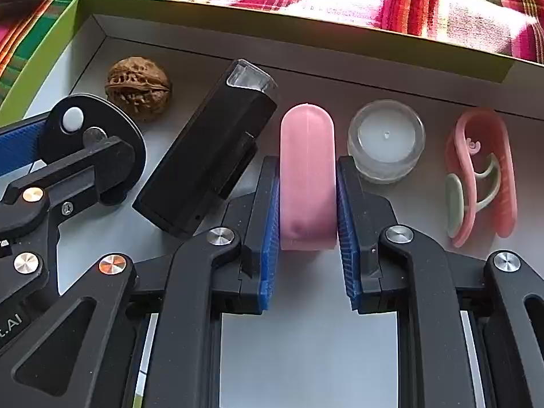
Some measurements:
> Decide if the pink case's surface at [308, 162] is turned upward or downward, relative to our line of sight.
up
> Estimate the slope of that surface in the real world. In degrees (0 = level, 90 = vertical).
8°
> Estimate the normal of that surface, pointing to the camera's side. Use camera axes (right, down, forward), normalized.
[-0.12, -0.12, -0.99]
